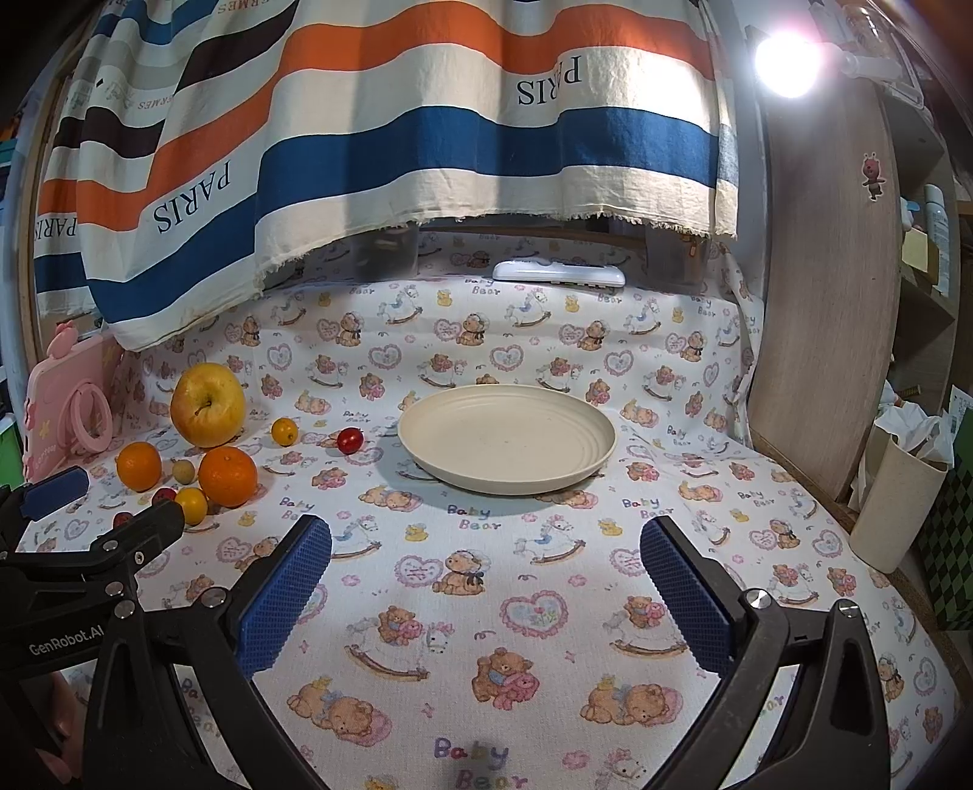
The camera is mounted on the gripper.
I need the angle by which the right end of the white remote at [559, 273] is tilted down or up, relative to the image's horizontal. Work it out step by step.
Ends: right [625, 280]; left [493, 269]
Result: Down by 5 deg.

